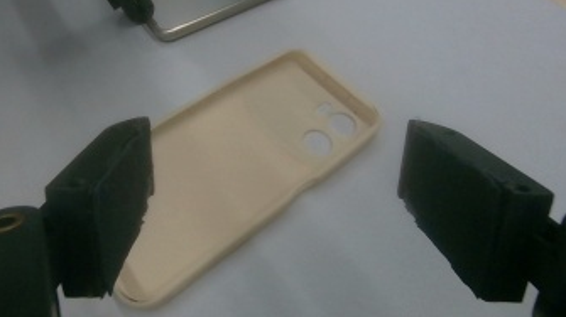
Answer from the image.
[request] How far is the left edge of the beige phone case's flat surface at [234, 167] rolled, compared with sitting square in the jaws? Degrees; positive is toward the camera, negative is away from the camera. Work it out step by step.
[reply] Normal (right, down, forward): (0.11, -0.48, -0.87)
Line between the fingertips: (0.99, 0.00, 0.12)
Result: 0
